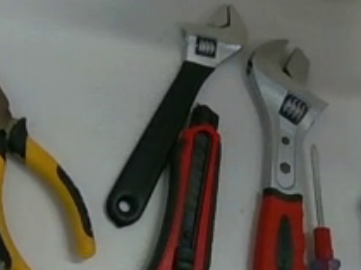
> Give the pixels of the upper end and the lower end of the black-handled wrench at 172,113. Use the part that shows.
230,6 and 112,223
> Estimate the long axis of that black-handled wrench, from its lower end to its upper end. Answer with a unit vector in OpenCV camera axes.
(0.41, -0.78, 0.47)
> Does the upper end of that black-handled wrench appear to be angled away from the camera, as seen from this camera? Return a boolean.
true
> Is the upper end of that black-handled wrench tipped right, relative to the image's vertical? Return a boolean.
true
